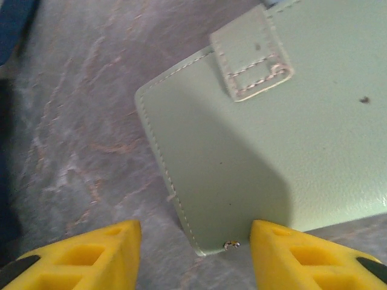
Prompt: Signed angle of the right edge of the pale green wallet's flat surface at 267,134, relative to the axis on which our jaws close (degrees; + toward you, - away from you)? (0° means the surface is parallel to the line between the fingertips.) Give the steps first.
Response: Normal (right, down, forward): (-0.36, 0.00, -0.93)
Line between the fingertips: (1.00, 0.00, -0.01)
Result: 20

